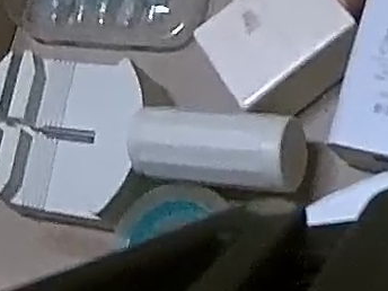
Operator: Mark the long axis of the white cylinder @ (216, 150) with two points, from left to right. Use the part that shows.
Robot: (127, 141) and (307, 157)
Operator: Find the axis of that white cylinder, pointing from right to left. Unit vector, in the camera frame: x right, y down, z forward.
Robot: [-0.88, -0.06, 0.48]
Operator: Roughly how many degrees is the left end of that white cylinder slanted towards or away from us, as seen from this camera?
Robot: away by 27°
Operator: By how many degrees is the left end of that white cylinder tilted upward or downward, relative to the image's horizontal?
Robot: up by 5°
